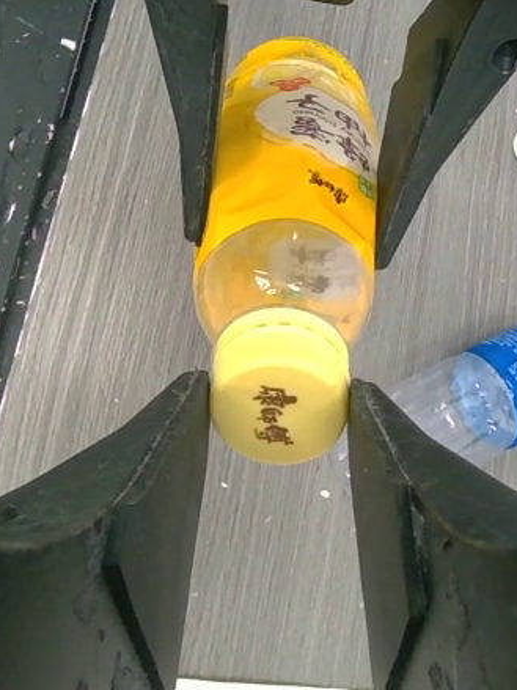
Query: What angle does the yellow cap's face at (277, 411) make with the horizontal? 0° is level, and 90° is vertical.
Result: 41°
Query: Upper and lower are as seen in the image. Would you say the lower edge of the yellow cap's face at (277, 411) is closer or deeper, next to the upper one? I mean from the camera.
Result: deeper
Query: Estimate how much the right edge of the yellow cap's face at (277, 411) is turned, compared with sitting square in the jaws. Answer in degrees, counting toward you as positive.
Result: 0
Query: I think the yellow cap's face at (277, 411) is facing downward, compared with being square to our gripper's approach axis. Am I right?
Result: no
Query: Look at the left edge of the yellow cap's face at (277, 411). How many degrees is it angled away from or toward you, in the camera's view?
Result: away by 1°
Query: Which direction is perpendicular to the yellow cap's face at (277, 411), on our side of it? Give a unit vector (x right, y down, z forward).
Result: [-0.04, 0.52, -0.85]
